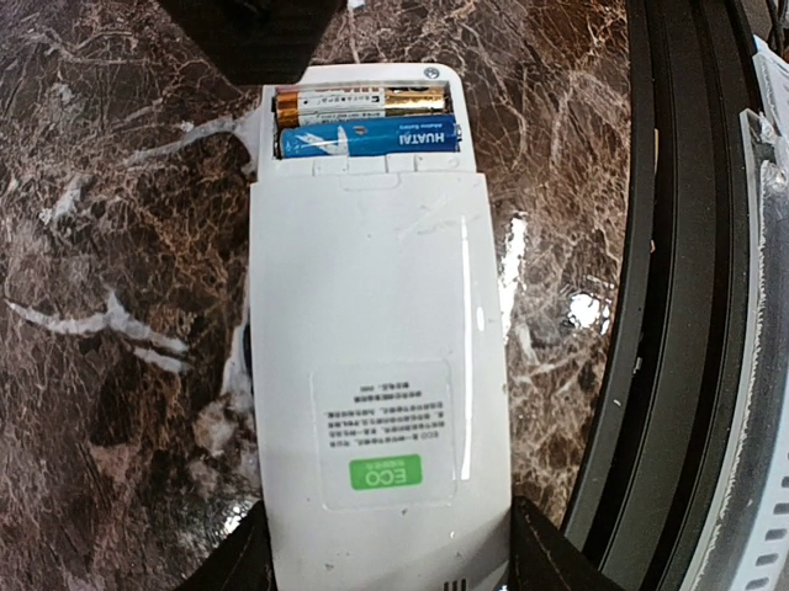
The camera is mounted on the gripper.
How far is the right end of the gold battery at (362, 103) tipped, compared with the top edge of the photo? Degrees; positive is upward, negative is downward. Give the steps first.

Ends: right (447, 100); left (276, 112)
Result: 4

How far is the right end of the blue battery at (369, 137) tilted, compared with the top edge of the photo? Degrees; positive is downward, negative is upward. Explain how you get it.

Ends: right (459, 132); left (279, 147)
Result: -5

